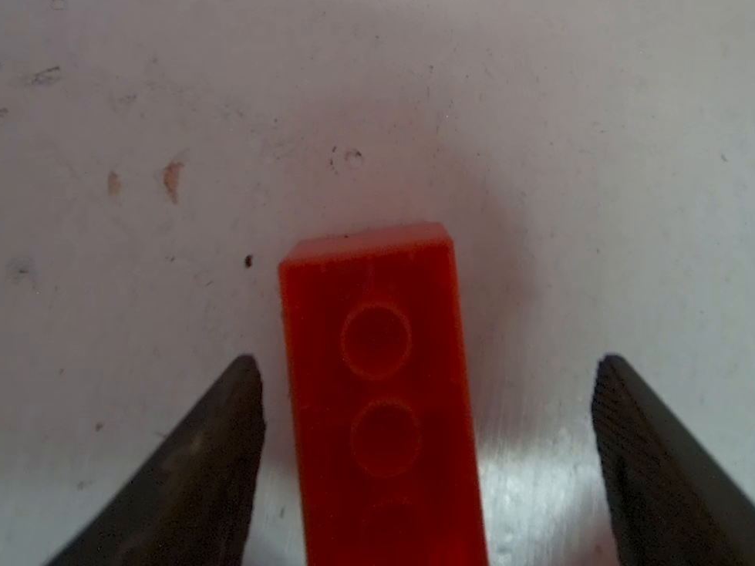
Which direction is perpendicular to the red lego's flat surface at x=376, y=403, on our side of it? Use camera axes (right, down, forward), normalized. x=-0.01, y=0.30, z=-0.95
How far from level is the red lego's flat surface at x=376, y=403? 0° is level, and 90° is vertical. 3°
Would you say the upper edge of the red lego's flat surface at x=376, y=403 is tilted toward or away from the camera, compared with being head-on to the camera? toward
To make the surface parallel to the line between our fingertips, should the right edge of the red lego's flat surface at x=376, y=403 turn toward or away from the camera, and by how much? turn it 4° toward the camera
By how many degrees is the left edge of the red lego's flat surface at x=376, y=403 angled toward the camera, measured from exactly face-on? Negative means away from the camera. 0
